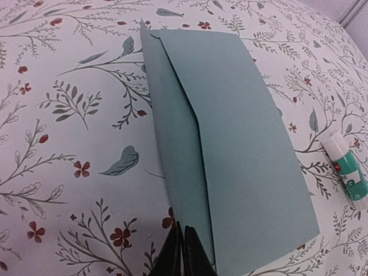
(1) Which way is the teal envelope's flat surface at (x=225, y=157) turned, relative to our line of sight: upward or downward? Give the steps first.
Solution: Normal (right, down, forward): [0.18, -0.38, -0.91]
Result: Upward.
